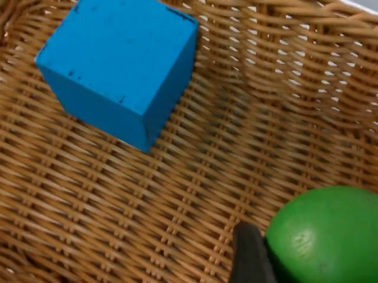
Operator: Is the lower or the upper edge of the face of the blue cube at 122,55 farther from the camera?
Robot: the upper edge
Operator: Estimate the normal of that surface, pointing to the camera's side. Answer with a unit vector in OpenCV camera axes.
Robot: x=0.05, y=-0.30, z=-0.95
